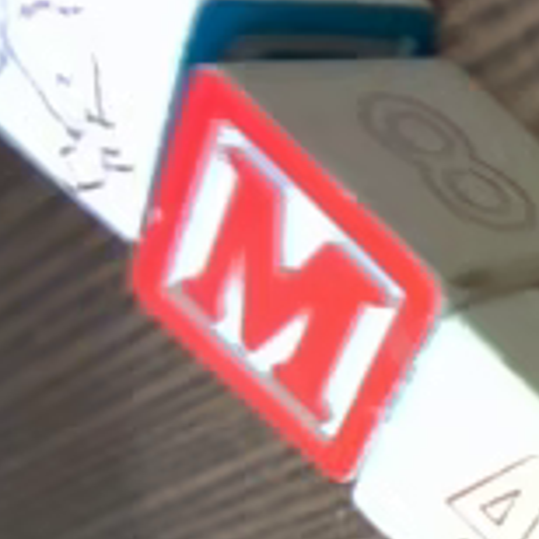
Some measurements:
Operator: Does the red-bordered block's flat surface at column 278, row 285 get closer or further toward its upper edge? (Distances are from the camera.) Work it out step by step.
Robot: Normal (right, down, forward): (-0.75, 0.21, -0.63)
Result: Closer
